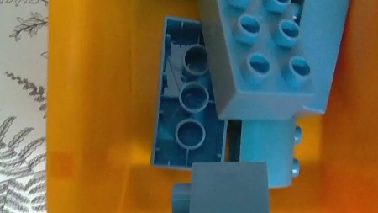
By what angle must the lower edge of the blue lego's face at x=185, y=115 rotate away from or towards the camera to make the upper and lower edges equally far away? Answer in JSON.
{"turn": "away", "degrees": 8}
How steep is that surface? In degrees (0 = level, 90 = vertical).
4°.
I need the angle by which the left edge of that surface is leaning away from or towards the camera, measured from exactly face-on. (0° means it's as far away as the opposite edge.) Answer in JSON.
{"direction": "away", "degrees": 1}
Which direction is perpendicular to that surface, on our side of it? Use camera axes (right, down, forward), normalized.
x=0.00, y=-0.16, z=-0.99
